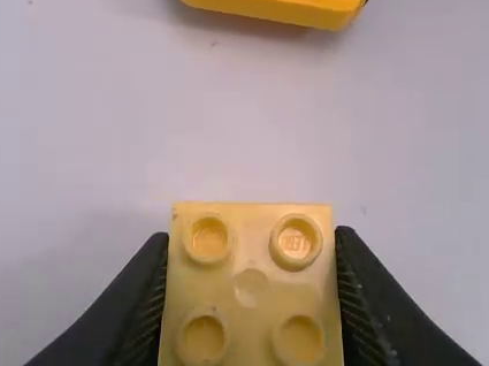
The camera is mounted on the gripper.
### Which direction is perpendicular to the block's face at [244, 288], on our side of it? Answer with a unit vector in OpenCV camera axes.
(0.04, -0.22, -0.97)

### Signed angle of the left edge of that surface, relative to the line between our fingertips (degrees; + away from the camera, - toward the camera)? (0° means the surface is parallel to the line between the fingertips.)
-3

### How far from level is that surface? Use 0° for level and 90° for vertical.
7°

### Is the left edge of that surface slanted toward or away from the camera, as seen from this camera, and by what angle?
toward by 2°

